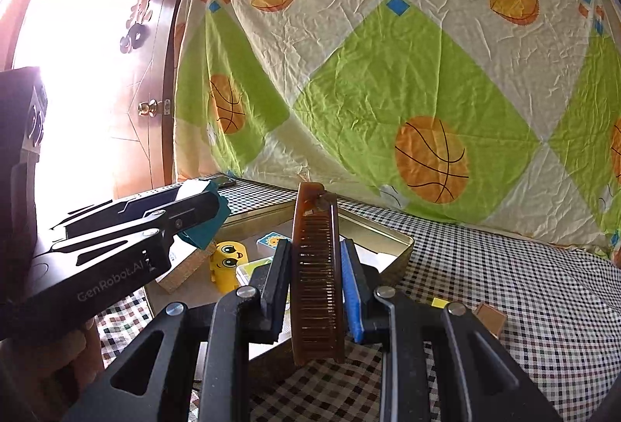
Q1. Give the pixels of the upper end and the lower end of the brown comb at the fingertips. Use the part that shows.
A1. (316, 182) and (316, 365)

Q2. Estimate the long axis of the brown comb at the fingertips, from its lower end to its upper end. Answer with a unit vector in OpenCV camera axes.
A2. (0.01, -0.85, 0.53)

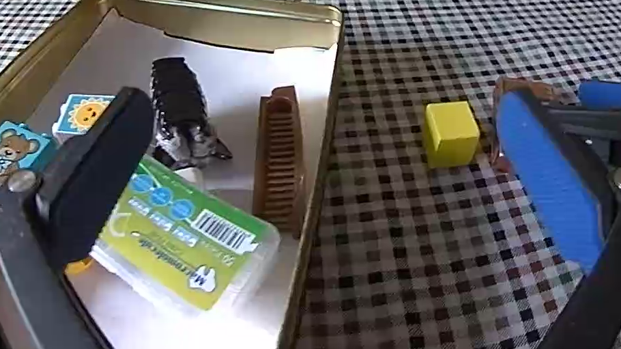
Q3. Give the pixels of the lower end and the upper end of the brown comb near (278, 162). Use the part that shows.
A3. (280, 237) and (278, 86)

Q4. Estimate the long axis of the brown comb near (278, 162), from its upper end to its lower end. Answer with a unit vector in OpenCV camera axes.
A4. (0.06, 0.82, -0.57)

